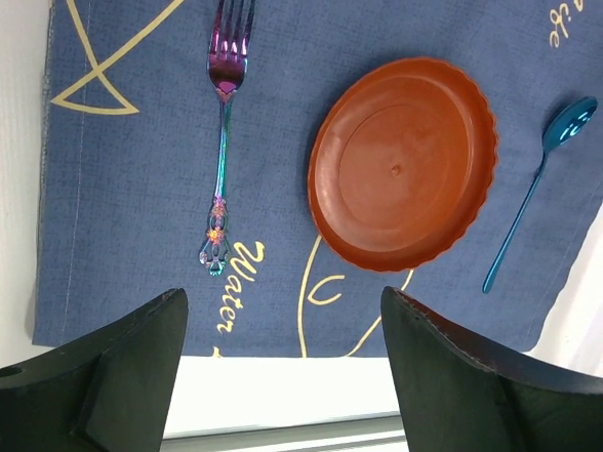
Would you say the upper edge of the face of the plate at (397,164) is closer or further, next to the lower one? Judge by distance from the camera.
Closer.

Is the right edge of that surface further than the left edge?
Yes.

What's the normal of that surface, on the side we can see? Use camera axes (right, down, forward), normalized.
[0.35, 0.31, -0.88]

